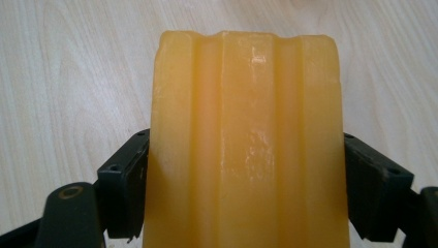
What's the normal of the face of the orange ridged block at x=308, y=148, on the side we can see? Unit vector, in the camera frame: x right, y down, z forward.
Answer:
[0.01, -0.12, -0.99]
